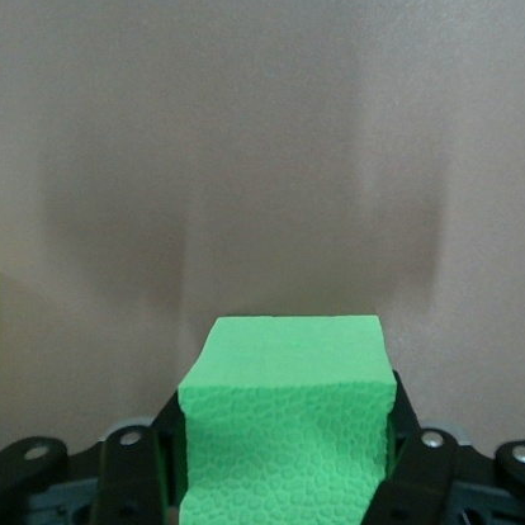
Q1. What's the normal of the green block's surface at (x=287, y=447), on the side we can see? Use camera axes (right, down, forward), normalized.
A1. (-0.05, 0.22, -0.97)

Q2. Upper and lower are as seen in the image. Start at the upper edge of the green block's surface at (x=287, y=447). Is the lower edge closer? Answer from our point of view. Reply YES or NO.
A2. NO

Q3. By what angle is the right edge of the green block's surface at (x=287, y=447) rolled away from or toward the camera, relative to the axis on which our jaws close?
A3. 4° away from the camera.

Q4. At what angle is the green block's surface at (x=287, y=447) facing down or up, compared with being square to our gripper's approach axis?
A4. 4° down.

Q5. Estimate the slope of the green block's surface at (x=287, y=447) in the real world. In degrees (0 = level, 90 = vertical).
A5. 5°.

